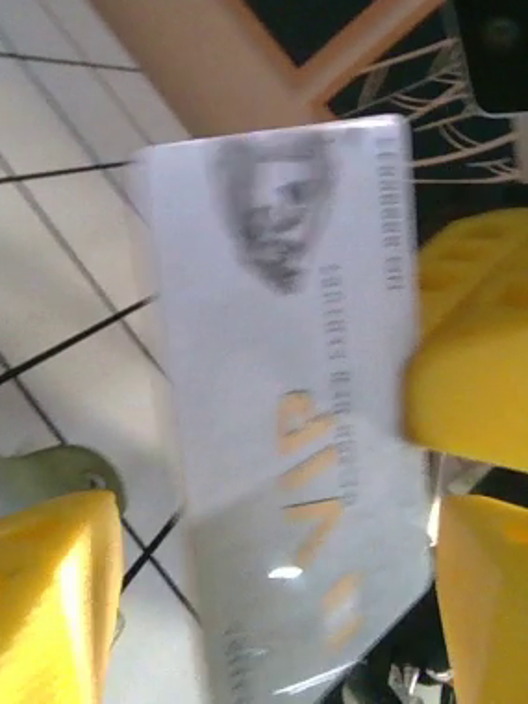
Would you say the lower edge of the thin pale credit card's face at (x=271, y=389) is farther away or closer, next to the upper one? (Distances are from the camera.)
Farther away.

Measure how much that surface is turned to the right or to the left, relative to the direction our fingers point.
To the right by 34 deg.

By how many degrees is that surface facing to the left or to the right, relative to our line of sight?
To the right by 34 deg.

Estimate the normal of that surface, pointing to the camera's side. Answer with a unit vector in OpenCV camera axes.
(0.53, 0.23, -0.82)

